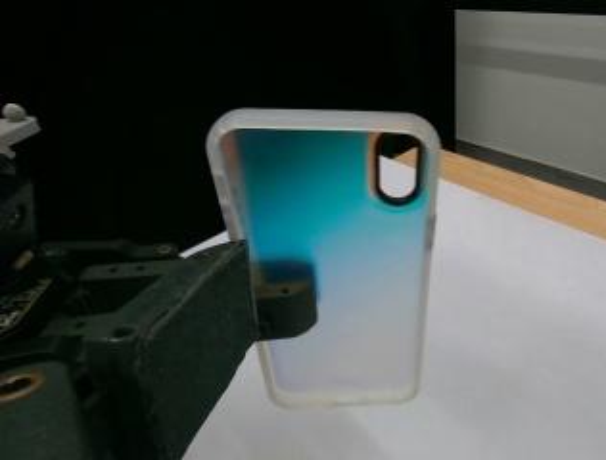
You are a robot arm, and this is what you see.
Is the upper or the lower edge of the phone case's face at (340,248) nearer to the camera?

upper

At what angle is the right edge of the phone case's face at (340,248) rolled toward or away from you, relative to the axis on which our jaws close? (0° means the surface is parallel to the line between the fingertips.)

1 degree away

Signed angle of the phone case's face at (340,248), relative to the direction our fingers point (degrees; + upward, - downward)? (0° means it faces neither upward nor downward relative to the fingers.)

-16

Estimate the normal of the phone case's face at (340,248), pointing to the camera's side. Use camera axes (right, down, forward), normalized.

[-0.17, 0.55, -0.82]

